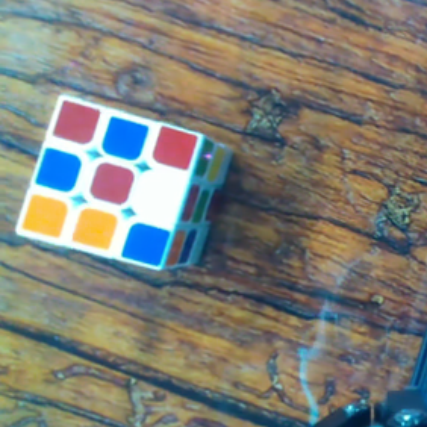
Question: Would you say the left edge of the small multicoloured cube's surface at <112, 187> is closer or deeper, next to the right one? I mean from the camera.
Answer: Deeper

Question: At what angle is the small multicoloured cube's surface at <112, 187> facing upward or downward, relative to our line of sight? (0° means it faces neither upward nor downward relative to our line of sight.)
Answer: Up by 3°

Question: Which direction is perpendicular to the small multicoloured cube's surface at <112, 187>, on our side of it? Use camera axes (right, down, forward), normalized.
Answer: (-0.23, -0.02, -0.97)

